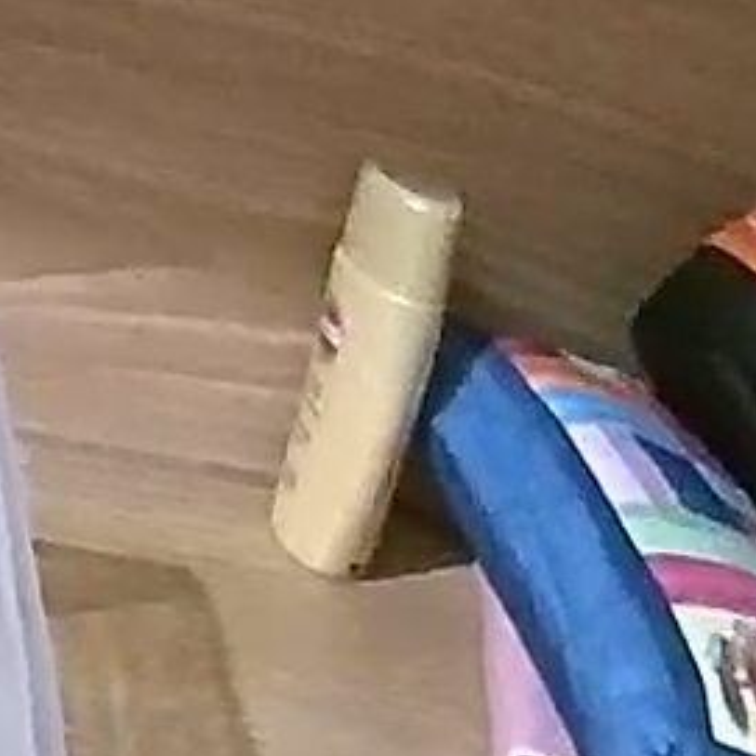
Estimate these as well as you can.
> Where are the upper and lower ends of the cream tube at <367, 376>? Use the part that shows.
<412, 177> and <314, 573>
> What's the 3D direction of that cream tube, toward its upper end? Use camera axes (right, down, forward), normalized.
(0.27, -0.91, -0.32)
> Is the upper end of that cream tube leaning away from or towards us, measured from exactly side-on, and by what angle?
towards by 19 deg
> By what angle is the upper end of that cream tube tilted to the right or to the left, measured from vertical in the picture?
right by 14 deg
